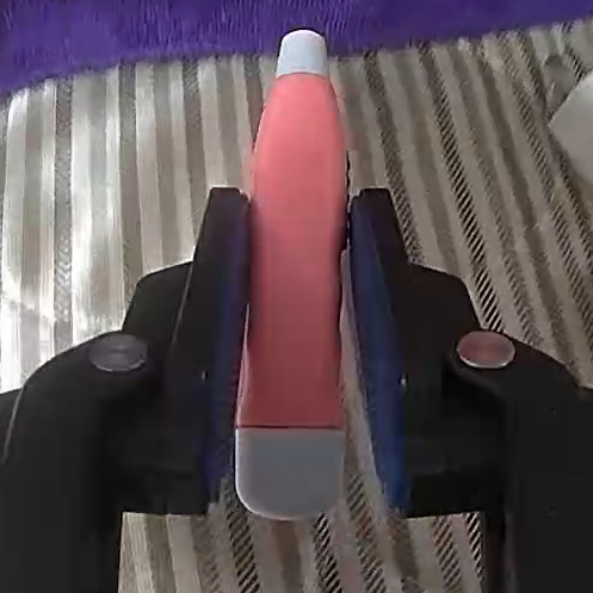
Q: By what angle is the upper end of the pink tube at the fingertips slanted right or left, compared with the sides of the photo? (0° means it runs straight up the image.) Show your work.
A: Ends: upper <304, 30>; lower <288, 521>
Result: right by 2°
